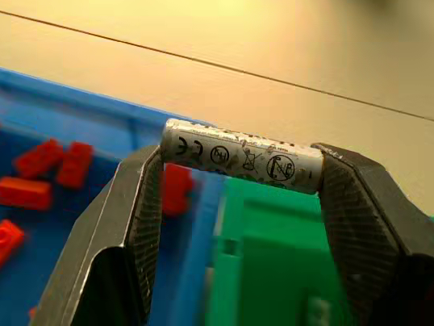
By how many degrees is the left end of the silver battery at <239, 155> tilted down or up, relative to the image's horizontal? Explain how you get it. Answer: Ends: left <162, 136>; right <321, 176>
Result: up by 14°
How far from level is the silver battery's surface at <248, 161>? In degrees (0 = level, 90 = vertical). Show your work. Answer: Normal (right, down, forward): x=-0.04, y=0.15, z=-0.99
Up: x=0.20, y=-0.38, z=-0.90
Result: 35°
